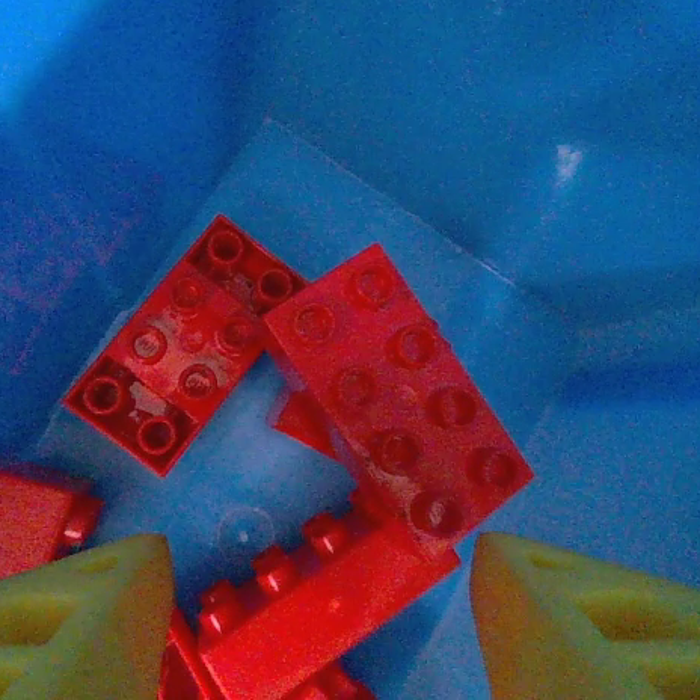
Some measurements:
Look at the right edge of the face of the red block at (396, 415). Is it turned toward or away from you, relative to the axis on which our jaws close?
away
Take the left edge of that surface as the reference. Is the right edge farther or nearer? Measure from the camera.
farther
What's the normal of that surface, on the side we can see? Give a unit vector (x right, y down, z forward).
x=0.23, y=-0.12, z=-0.97
